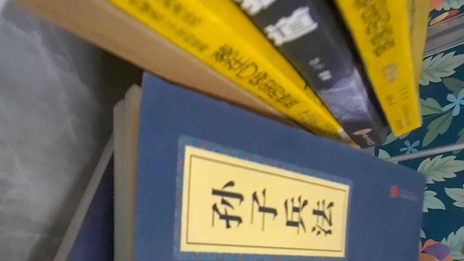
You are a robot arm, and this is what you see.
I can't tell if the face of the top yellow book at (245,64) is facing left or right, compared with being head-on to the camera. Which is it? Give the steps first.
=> Normal (right, down, forward): x=0.21, y=0.92, z=-0.33
Result: right
